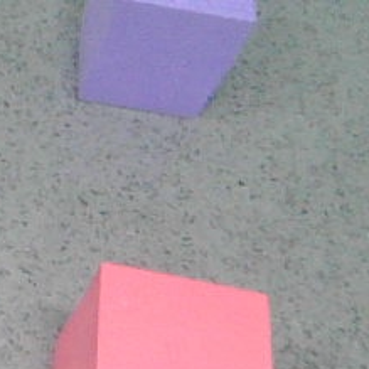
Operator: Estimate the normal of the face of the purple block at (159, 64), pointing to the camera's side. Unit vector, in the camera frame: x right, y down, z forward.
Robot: (0.06, 0.77, -0.63)
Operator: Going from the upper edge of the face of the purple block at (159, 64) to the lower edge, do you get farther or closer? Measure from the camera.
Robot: farther
